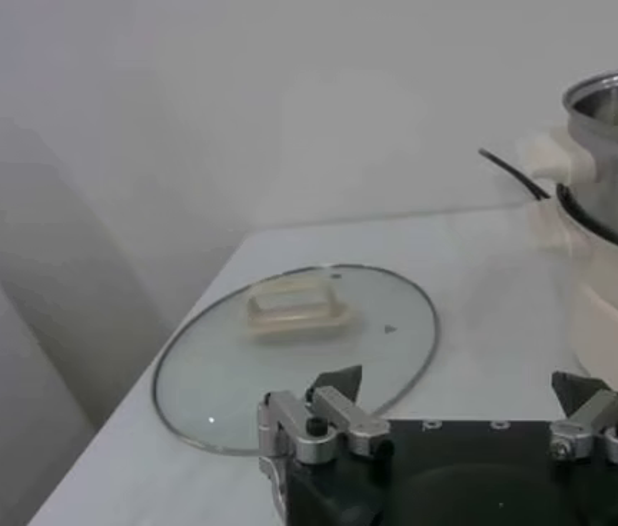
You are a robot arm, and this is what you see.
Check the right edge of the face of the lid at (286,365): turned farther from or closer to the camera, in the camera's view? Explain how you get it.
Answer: Normal (right, down, forward): x=-0.22, y=-0.85, z=-0.48
Result: Closer
